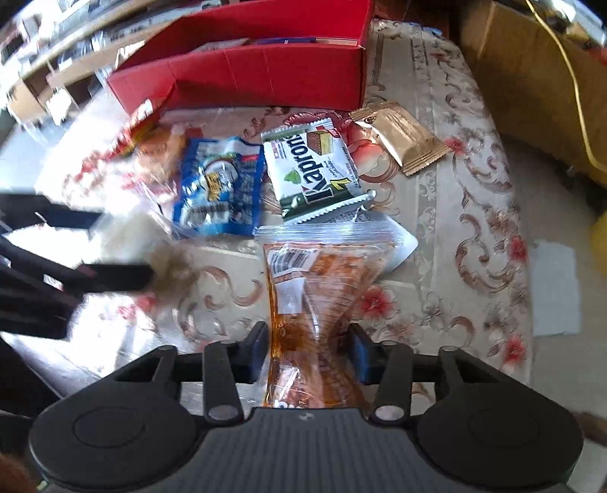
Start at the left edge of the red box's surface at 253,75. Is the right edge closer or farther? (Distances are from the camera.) closer
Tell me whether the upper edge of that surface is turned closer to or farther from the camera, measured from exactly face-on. closer
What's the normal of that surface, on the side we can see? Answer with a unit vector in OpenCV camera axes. (-0.22, 0.91, -0.36)
